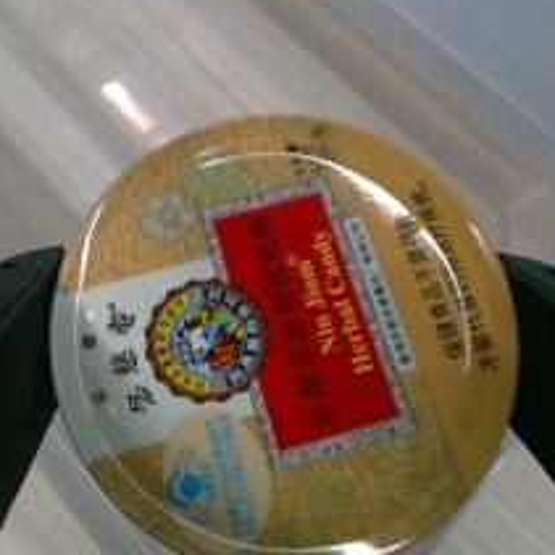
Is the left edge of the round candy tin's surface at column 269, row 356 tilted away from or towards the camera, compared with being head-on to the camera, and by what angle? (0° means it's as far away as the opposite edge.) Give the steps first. Normal (right, down, forward): (0.08, -0.22, -0.97)
Result: towards the camera by 4°
